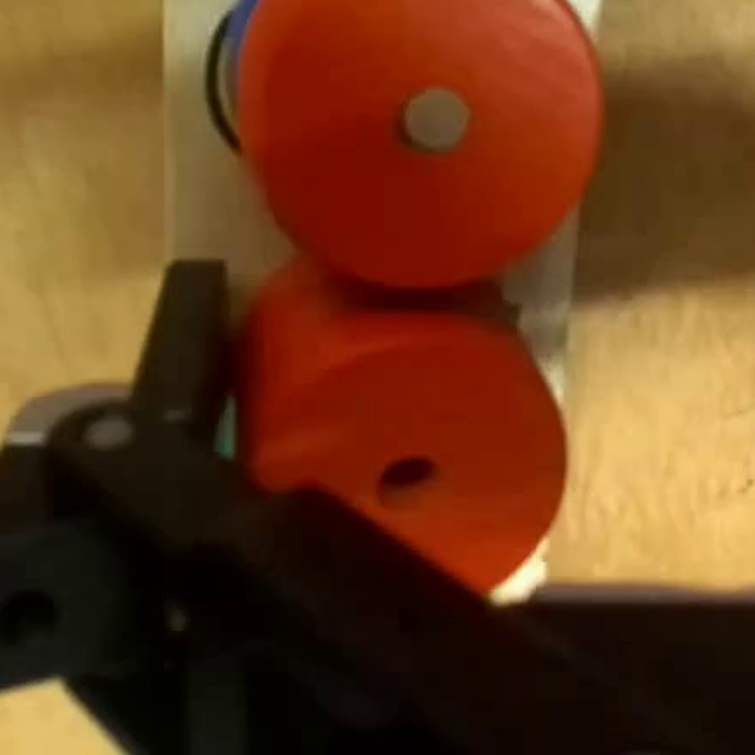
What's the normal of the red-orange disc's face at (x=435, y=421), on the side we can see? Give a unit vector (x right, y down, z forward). x=0.17, y=0.48, z=-0.86
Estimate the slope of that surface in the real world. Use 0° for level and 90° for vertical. 1 deg
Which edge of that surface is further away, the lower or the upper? lower
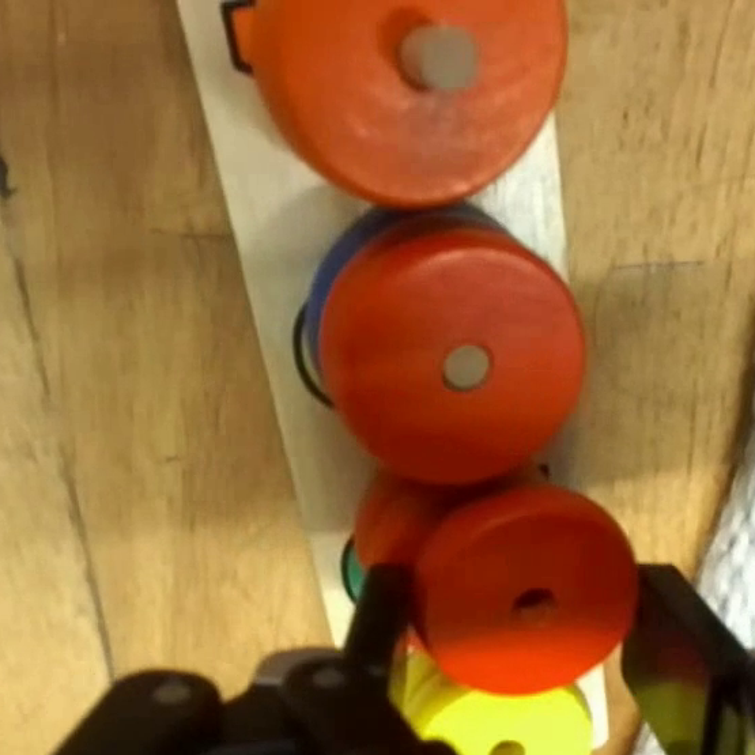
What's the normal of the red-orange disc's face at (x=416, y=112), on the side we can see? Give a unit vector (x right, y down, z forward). x=0.17, y=0.37, z=-0.92
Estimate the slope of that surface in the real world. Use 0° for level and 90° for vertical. 2 deg
